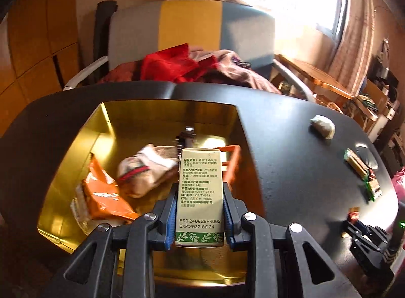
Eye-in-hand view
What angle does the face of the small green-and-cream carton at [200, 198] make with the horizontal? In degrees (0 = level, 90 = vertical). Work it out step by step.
Normal (right, down, forward): x=0.05, y=-0.54, z=-0.84
Up: x=0.08, y=-0.67, z=-0.74
Result: 10 degrees
